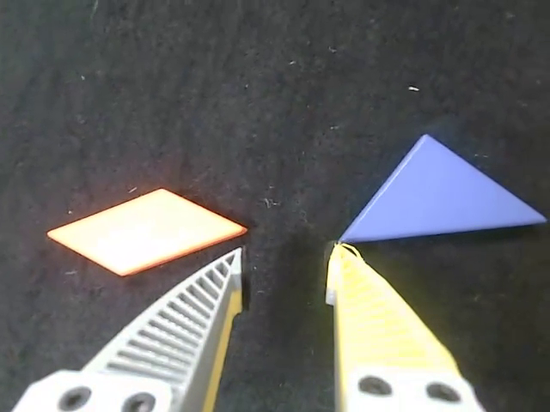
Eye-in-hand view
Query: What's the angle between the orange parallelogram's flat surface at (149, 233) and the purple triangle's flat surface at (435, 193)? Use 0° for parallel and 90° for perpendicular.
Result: 2 degrees
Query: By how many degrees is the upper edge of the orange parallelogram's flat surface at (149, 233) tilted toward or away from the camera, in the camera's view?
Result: away from the camera by 2 degrees
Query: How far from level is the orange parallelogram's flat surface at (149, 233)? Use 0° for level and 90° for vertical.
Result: 1 degree
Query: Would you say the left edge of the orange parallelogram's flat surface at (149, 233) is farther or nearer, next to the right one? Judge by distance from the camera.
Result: farther
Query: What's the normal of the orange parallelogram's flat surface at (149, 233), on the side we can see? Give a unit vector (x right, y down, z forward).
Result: (-0.13, -0.10, -0.99)
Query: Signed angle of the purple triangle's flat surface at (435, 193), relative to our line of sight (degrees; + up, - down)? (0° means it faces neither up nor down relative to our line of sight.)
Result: 6
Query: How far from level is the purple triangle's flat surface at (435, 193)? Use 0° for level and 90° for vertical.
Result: 0 degrees
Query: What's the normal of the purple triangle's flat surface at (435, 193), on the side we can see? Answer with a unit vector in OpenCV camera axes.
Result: (-0.15, -0.08, -0.99)
